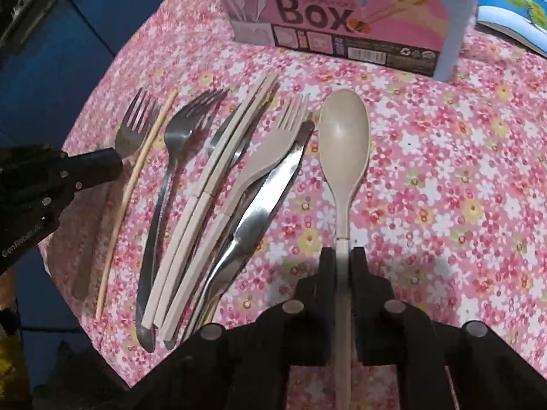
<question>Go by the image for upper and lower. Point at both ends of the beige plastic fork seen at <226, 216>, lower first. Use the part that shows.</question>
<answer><160, 339> and <307, 99></answer>
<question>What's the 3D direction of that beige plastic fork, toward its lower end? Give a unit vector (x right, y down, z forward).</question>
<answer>[-0.54, 0.84, -0.06]</answer>
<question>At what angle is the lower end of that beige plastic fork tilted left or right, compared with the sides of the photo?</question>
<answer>Left by 31°.</answer>
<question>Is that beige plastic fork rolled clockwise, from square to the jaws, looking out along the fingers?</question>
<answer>Yes.</answer>
